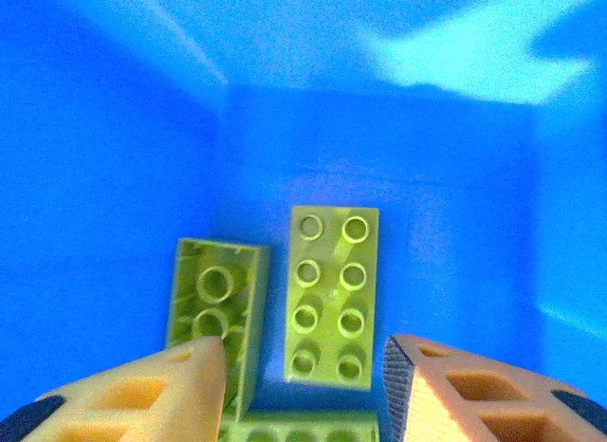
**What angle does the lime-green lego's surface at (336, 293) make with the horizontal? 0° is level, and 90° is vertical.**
1 degree.

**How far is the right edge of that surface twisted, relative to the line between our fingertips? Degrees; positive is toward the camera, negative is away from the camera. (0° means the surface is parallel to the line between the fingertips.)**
9

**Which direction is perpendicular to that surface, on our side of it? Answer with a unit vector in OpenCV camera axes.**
[-0.16, -0.02, -0.99]

